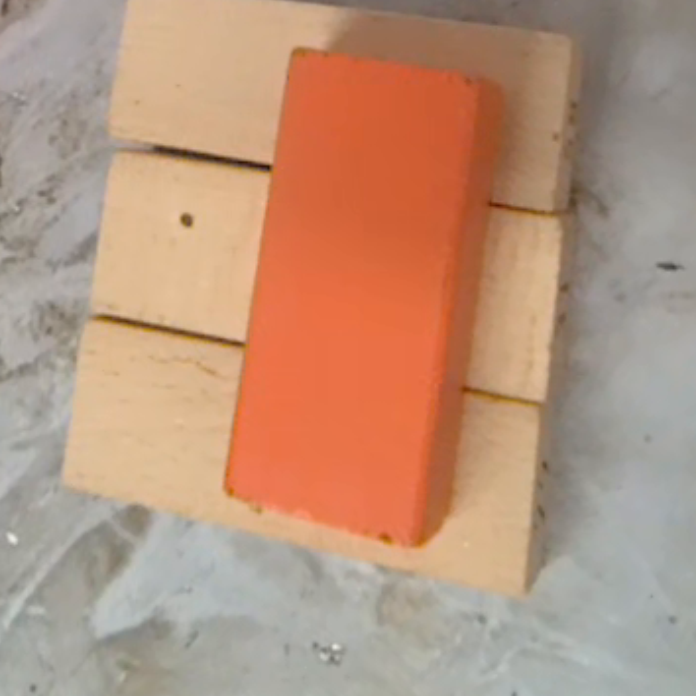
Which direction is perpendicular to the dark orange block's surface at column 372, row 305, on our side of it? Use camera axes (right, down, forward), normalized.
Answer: (-0.32, 0.08, -0.95)
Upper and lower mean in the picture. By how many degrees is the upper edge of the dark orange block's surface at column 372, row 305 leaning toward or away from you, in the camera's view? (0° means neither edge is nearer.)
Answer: 3° toward.
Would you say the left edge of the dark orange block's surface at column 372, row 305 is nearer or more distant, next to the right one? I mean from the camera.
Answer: More distant.
